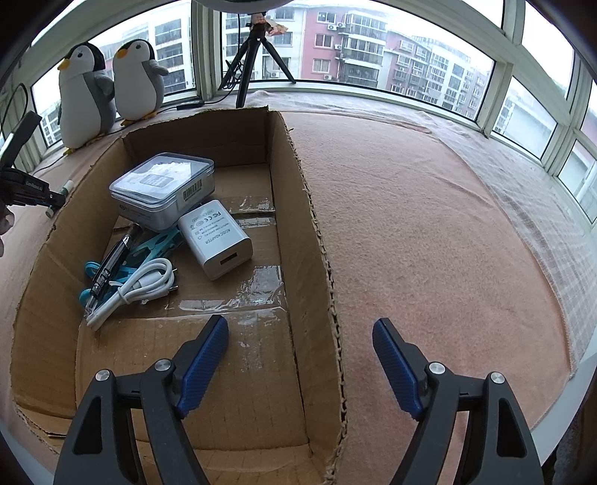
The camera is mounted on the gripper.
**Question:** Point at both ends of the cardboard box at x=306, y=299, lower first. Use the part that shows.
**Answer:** x=336, y=483 and x=275, y=111

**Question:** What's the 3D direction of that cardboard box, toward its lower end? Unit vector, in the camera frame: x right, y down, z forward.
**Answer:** [0.13, 0.76, -0.64]

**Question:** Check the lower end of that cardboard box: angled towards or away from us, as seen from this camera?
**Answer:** Towards us.

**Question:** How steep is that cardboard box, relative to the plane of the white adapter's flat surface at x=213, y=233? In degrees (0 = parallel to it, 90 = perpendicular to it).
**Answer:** 2 degrees.

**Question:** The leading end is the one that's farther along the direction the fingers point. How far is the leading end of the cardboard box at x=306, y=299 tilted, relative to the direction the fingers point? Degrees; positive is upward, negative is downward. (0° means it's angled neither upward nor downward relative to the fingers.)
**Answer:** 39

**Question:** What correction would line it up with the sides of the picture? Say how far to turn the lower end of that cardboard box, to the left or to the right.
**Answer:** Turn it to the left by 9 degrees.

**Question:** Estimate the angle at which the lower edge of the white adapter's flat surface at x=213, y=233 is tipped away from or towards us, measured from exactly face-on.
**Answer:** Towards us by 42 degrees.

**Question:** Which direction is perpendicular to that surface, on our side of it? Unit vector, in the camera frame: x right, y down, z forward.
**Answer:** [0.07, -0.62, -0.78]

